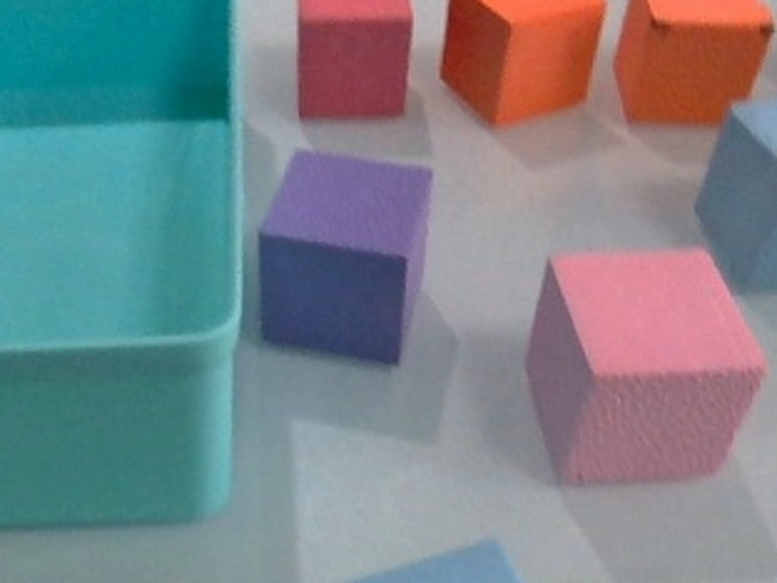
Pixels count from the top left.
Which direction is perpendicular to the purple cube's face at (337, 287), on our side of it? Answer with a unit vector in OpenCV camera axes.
[-0.18, 0.68, -0.71]
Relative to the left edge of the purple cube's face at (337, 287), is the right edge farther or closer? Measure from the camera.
Closer.
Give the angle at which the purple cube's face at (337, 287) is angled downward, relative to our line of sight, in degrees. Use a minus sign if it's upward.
44
